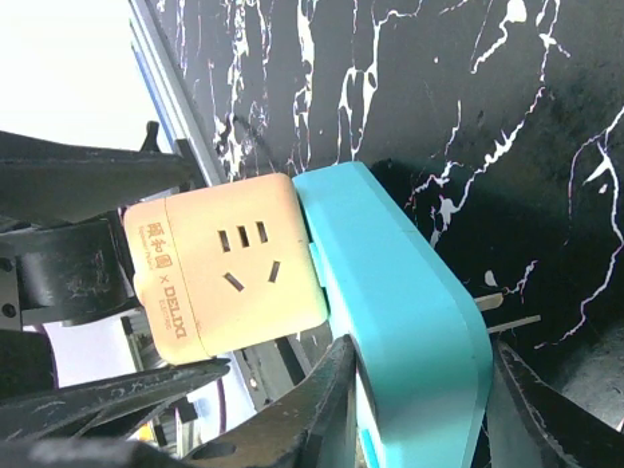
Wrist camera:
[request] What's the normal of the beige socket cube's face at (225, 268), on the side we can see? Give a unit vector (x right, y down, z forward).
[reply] [-0.02, -0.20, -0.98]
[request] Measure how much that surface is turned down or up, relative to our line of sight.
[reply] 8 degrees up.
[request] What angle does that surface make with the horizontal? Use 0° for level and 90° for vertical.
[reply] 69 degrees.
